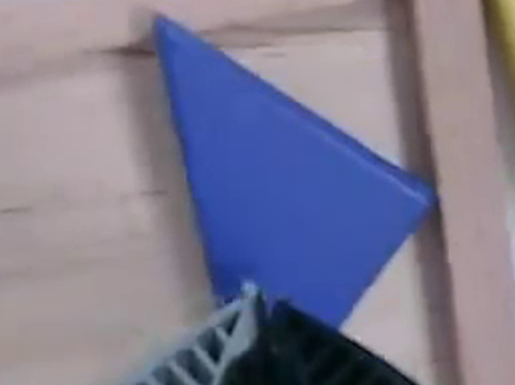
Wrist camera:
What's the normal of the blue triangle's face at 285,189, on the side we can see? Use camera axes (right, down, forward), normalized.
[-0.02, 0.29, -0.96]

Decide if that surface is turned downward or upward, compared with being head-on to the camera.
down

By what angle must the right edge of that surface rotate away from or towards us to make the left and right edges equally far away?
0 deg

